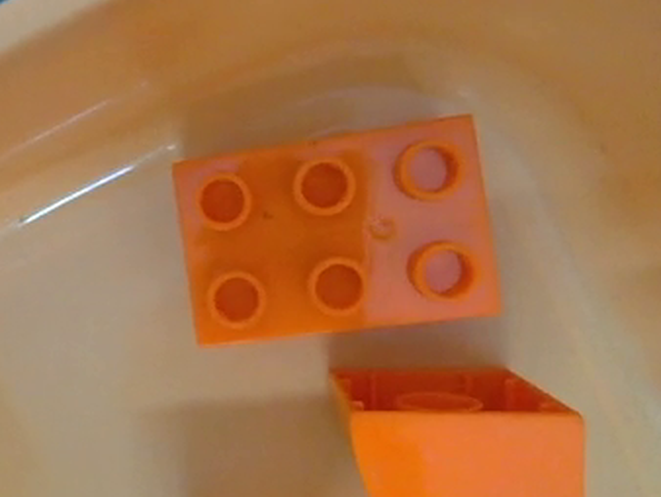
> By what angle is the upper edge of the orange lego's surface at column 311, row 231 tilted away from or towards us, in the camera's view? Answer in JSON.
{"direction": "towards", "degrees": 3}
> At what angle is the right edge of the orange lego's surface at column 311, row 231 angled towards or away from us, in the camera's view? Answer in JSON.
{"direction": "away", "degrees": 2}
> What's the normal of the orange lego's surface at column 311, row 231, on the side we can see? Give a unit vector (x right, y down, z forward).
x=0.06, y=0.07, z=-1.00
